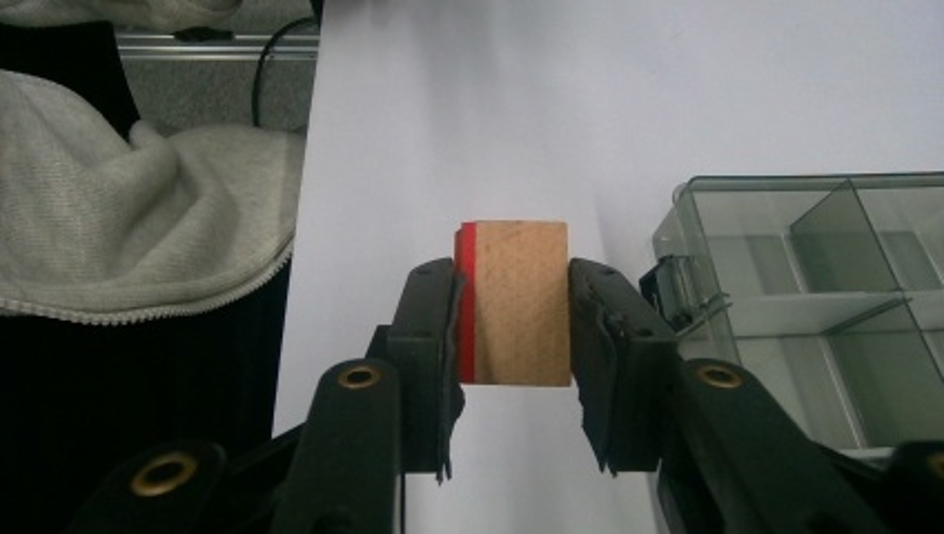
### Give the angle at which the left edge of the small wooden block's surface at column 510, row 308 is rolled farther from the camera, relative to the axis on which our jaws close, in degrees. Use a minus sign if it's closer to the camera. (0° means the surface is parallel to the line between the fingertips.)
3

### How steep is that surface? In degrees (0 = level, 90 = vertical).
20 degrees

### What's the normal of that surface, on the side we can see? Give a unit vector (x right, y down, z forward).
(-0.04, -0.11, -0.99)

